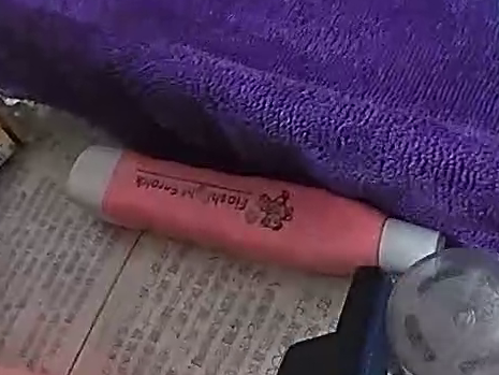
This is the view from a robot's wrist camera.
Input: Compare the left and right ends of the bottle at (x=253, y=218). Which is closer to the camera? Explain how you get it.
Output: Ends: right (x=440, y=253); left (x=69, y=175)
Axis, left to right (right, down, forward): x=0.89, y=0.17, z=-0.42
Result: The right end.
